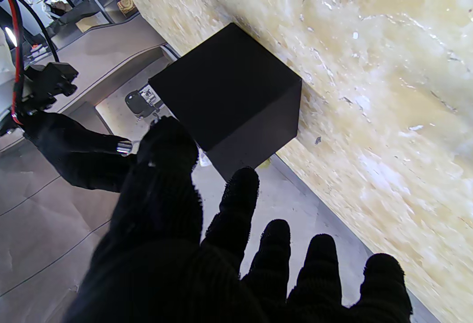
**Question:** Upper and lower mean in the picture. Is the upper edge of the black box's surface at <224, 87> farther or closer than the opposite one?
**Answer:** Farther

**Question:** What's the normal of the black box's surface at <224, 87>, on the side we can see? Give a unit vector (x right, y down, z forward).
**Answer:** x=-0.16, y=-0.38, z=-0.91

